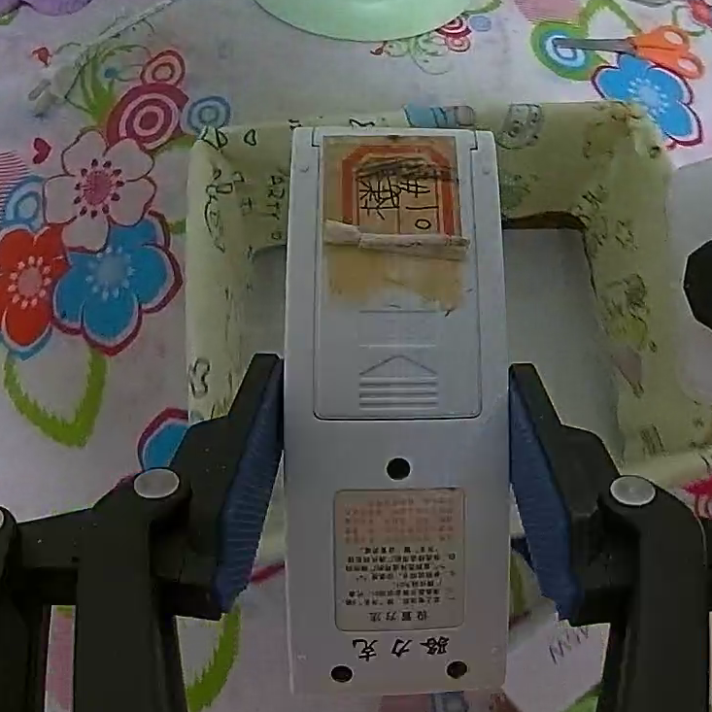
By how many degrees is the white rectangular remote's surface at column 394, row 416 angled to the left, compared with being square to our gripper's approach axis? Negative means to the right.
-4
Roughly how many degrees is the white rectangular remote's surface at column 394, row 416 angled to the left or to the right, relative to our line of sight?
Right by 5°
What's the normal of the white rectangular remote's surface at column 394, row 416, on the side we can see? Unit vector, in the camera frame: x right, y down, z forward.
x=0.02, y=-0.05, z=-1.00
